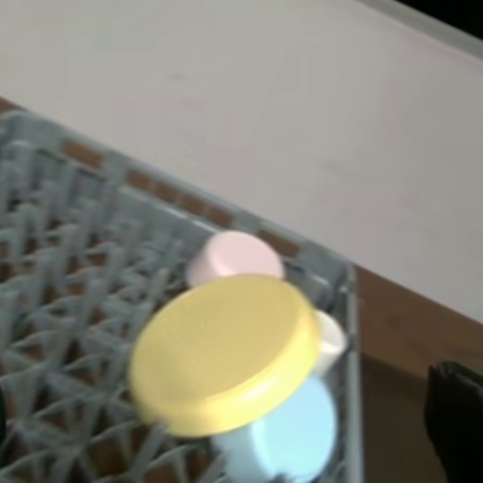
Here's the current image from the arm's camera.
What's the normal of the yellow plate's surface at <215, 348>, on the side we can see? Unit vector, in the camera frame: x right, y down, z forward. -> (-0.33, -0.80, -0.50)
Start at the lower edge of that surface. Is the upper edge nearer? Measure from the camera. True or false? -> False.
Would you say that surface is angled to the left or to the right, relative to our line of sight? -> Left.
